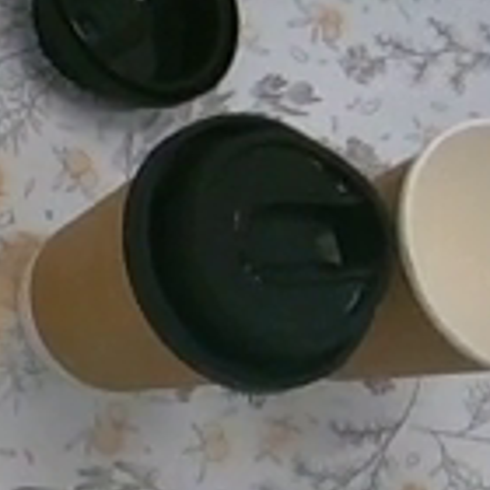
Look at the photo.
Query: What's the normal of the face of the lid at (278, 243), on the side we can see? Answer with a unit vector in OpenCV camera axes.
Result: x=0.60, y=-0.25, z=-0.76
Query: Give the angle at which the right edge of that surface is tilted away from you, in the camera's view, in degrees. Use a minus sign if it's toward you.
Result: 39
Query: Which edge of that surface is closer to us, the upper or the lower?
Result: The lower edge.
